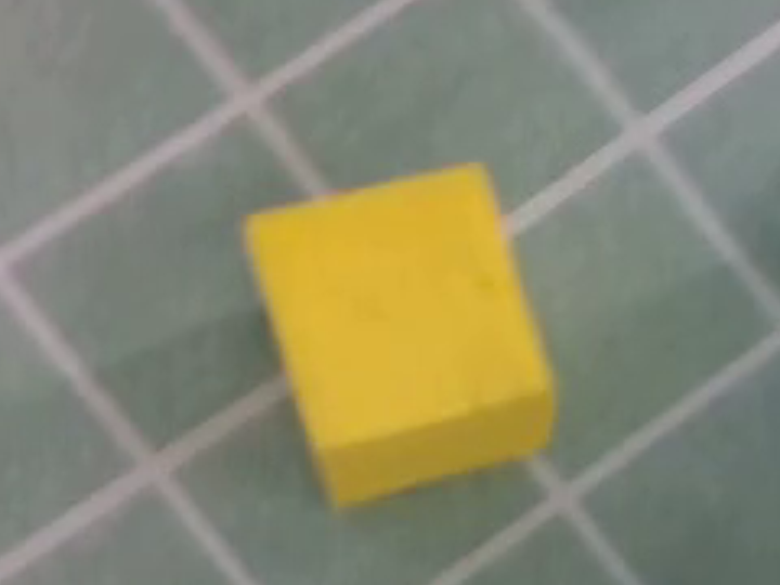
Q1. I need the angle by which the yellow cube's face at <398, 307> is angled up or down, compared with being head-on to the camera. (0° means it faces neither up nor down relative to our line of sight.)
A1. up by 21°

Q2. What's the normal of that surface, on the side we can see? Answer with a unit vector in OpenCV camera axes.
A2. [-0.05, -0.36, -0.93]

